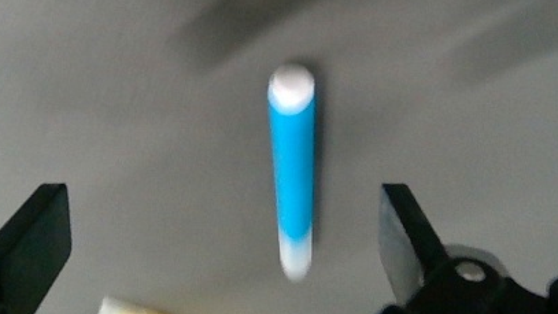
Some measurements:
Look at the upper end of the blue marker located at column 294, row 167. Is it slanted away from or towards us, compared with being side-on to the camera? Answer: Towards.
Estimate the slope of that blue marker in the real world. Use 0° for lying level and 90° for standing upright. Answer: 0 deg.
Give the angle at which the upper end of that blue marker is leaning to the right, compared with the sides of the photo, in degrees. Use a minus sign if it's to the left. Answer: -1
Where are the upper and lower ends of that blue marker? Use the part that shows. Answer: column 293, row 65 and column 295, row 280
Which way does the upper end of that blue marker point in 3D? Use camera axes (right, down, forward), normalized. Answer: [-0.02, -0.56, -0.83]
